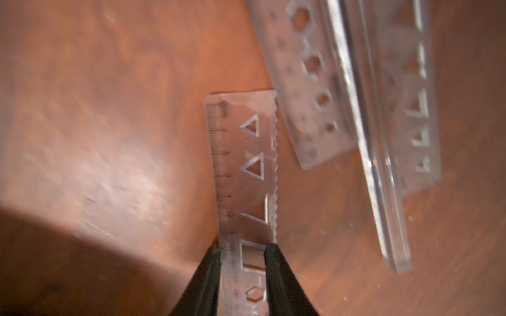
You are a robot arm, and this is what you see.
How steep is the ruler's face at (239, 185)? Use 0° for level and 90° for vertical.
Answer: 2 degrees
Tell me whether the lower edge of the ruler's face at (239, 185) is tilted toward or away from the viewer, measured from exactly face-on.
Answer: away
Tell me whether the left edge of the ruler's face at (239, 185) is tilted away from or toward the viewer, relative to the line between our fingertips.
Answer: toward
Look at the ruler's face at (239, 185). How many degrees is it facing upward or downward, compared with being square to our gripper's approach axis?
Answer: 12 degrees up
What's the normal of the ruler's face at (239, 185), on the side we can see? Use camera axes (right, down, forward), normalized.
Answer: x=0.17, y=0.26, z=-0.95
